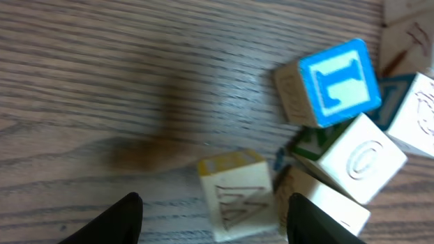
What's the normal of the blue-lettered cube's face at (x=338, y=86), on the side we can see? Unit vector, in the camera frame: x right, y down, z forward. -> x=0.09, y=0.07, z=-0.99
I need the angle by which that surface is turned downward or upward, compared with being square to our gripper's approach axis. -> up by 21 degrees
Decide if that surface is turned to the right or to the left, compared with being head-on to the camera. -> right
